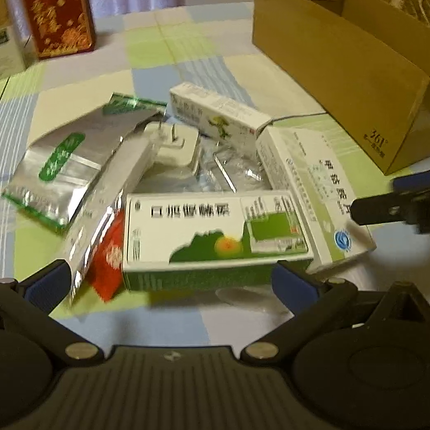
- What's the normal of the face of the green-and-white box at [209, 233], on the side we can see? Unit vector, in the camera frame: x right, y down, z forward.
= (0.11, -0.58, -0.81)
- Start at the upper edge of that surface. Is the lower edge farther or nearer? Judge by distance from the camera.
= Nearer.
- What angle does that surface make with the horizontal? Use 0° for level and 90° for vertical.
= 3°.
